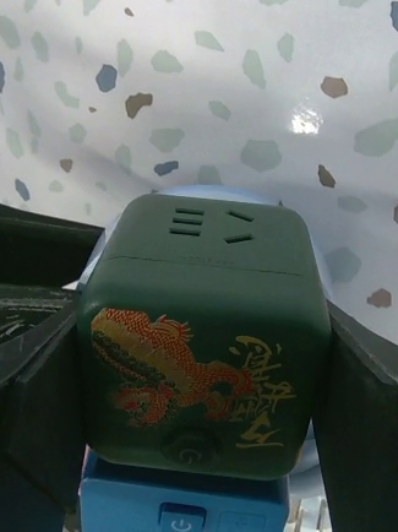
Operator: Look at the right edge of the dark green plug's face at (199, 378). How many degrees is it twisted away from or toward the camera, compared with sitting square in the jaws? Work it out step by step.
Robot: Normal (right, down, forward): x=-0.09, y=0.38, z=-0.92
Line between the fingertips: x=1.00, y=0.00, z=-0.02
Result: 4° toward the camera
